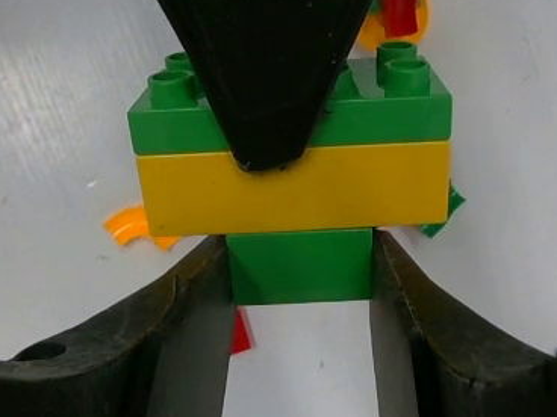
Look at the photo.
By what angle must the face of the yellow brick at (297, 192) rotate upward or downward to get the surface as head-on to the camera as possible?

turn it 28° upward

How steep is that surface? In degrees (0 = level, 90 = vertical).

25°

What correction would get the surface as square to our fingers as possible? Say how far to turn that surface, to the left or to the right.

turn it 4° to the left

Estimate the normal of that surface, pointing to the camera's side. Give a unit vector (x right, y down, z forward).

[-0.02, 0.49, -0.87]

